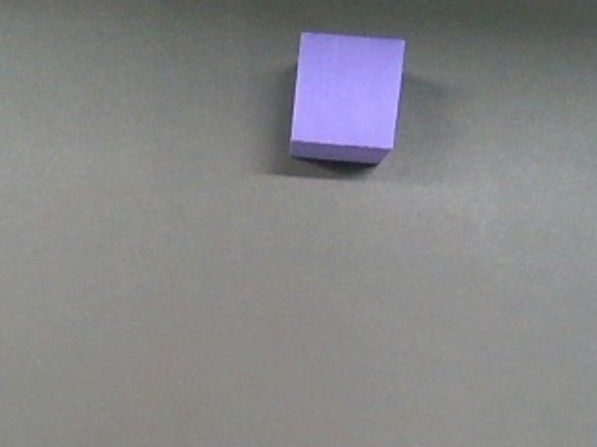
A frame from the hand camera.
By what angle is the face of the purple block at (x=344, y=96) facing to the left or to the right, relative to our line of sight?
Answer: 4° right
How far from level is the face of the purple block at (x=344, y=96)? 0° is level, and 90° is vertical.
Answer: 2°
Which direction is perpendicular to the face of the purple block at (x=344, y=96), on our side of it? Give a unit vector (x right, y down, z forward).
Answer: x=0.01, y=-0.04, z=-1.00
